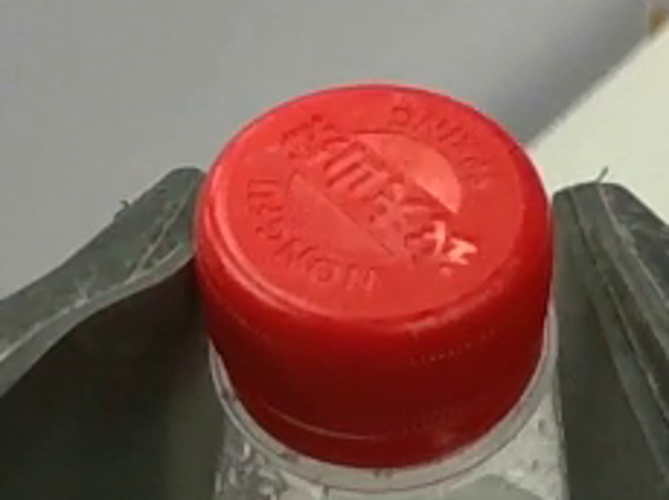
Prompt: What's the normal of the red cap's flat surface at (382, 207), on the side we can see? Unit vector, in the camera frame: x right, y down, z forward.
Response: [-0.07, -0.58, -0.81]

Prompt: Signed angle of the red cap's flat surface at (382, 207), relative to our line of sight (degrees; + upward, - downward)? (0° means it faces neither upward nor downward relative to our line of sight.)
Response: 37

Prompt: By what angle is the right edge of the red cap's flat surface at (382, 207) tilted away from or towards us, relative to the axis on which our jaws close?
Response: towards by 2°

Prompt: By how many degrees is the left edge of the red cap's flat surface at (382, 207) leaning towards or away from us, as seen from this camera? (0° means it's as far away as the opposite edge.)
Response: away by 3°

